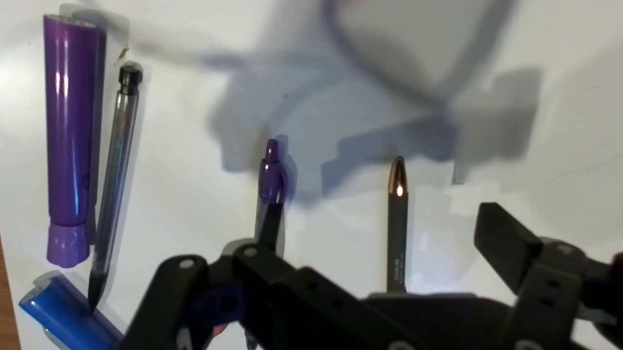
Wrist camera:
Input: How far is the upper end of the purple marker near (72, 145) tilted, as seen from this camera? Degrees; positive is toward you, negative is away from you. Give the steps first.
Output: Ends: upper (75, 18); lower (70, 268)
Axis, lower to upper (right, down, forward): [0.26, -0.90, -0.35]
Result: 24
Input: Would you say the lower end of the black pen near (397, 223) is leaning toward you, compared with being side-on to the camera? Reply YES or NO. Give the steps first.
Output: Ends: lower (396, 293); upper (397, 156)
Axis, upper to lower (right, down, forward): [0.09, 0.92, 0.37]
Result: NO
